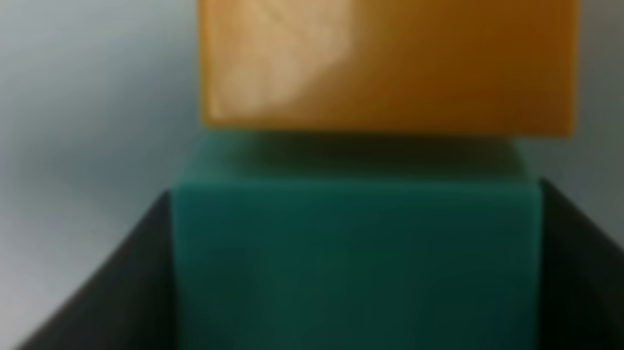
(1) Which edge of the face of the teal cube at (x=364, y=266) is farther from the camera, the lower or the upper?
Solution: lower
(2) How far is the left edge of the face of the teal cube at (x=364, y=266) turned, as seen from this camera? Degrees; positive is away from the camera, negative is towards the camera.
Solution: 2
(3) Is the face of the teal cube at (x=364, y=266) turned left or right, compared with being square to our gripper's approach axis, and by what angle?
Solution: left by 5°
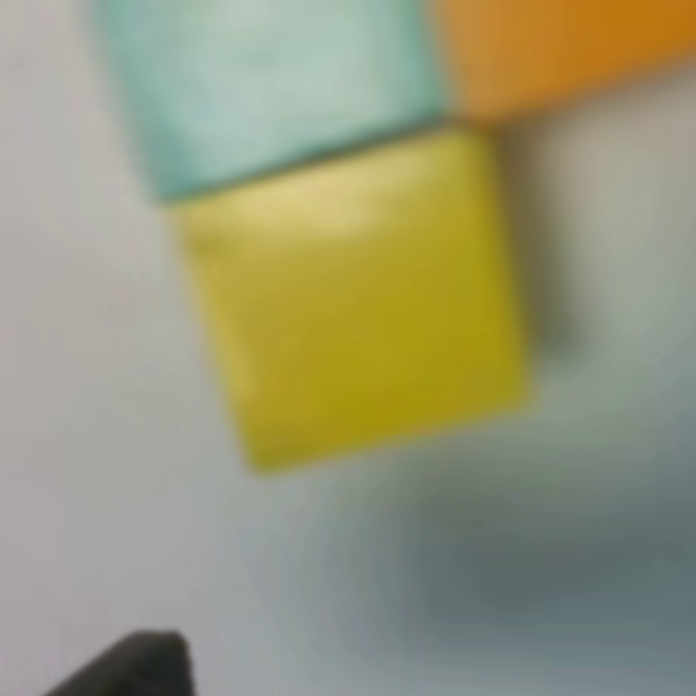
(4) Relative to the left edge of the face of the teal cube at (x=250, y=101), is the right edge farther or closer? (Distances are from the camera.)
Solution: closer
